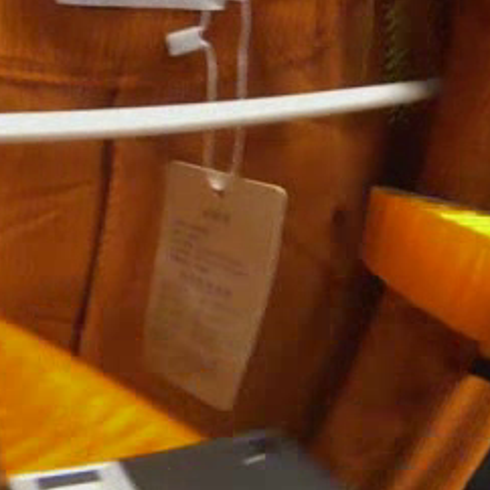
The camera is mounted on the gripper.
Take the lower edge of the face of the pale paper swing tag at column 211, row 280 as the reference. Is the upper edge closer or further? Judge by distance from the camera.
Closer

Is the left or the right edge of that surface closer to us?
The right edge

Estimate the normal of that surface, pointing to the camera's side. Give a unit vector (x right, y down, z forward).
(-0.33, 0.34, -0.88)

